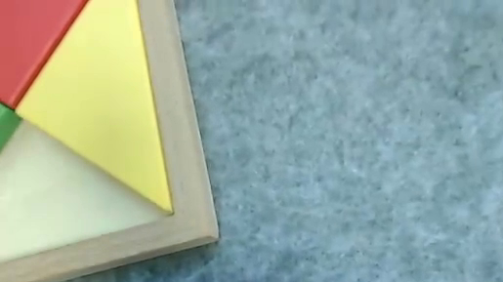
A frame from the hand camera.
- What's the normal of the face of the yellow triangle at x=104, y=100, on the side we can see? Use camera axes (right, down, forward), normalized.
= (-0.25, -0.35, -0.90)
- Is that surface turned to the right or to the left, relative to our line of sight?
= Left.
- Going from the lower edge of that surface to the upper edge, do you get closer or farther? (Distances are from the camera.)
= Farther.
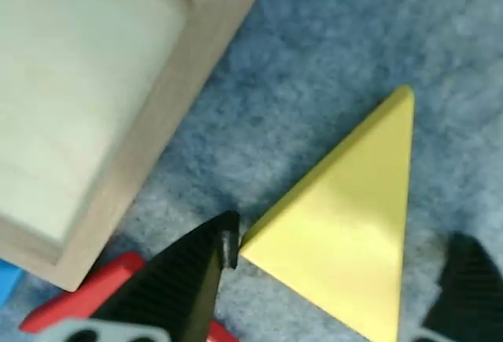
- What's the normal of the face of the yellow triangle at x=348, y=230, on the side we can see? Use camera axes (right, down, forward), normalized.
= (-0.14, 0.51, -0.85)
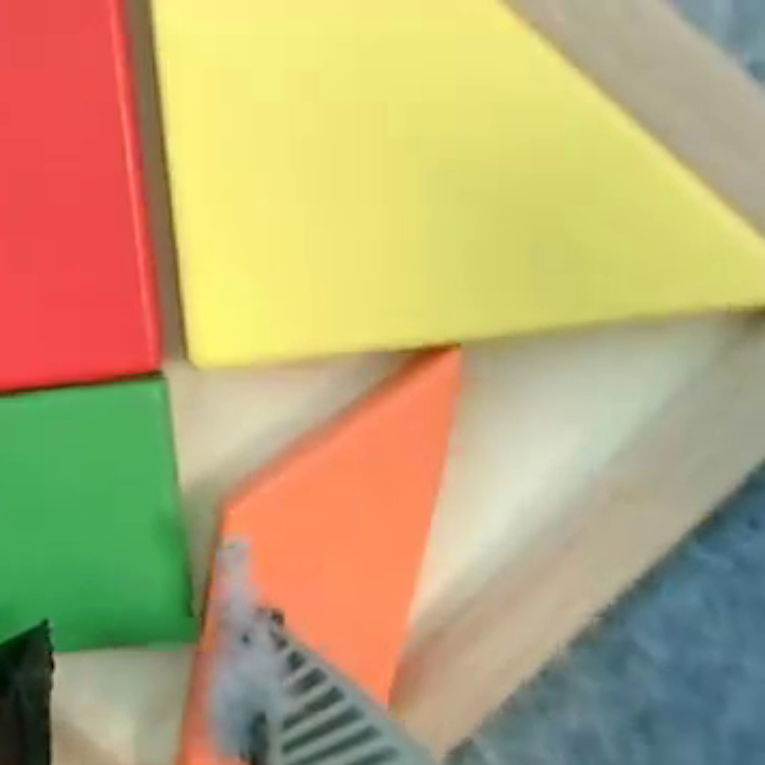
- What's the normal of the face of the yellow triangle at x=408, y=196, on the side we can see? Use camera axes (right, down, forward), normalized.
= (0.19, 0.17, -0.97)
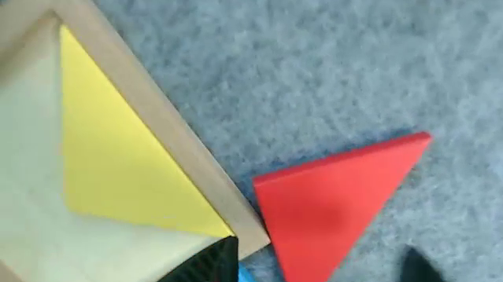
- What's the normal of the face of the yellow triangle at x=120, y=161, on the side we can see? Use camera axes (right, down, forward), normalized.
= (-0.04, 0.27, -0.96)
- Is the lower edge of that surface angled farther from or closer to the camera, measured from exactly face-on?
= Farther.
